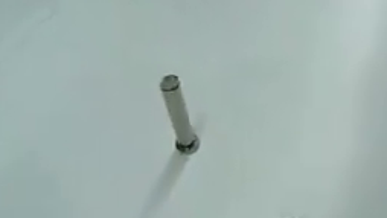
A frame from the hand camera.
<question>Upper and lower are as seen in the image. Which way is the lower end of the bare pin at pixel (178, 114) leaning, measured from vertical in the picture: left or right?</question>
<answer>right</answer>
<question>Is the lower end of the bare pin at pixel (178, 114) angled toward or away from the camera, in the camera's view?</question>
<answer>away</answer>
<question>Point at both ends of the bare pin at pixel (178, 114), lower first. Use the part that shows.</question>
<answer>(190, 153) and (167, 75)</answer>
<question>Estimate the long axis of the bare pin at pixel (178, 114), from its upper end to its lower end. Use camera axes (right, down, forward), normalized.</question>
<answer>[0.18, 0.69, 0.70]</answer>
